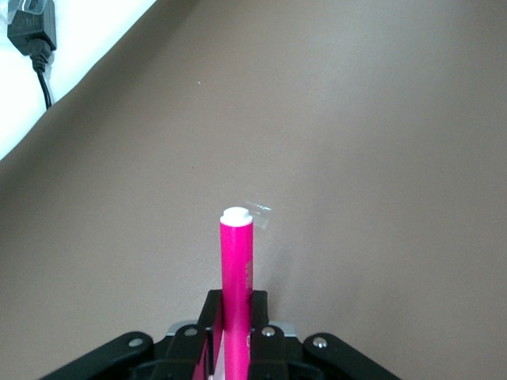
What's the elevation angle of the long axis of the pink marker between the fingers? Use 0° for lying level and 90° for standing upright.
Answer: 37°.
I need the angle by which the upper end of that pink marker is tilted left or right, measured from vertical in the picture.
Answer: 1° left.
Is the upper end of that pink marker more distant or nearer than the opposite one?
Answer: Nearer.
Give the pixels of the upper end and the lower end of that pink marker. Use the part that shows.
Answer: (236, 207) and (238, 379)
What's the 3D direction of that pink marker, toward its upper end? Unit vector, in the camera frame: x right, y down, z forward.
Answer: (0.00, -0.98, -0.18)
